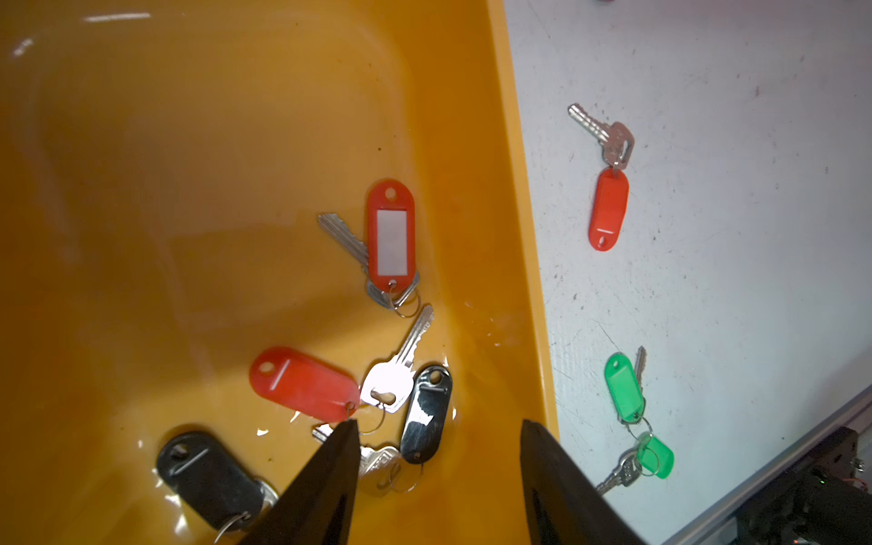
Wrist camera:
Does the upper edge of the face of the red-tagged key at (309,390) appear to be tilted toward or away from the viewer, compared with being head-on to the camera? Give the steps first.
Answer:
Normal (right, down, forward): x=0.32, y=0.11, z=-0.94
Result: toward the viewer
